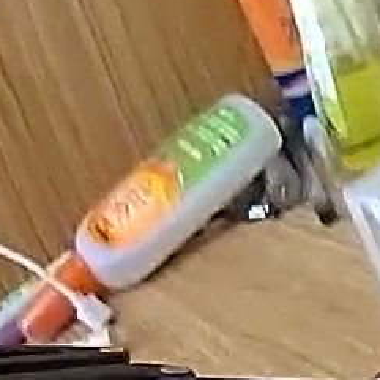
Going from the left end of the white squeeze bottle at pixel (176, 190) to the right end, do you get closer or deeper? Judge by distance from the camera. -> deeper
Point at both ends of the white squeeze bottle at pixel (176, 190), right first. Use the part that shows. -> (265, 109) and (91, 276)
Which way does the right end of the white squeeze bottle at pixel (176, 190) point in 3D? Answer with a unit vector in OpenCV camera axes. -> (0.74, -0.65, 0.17)
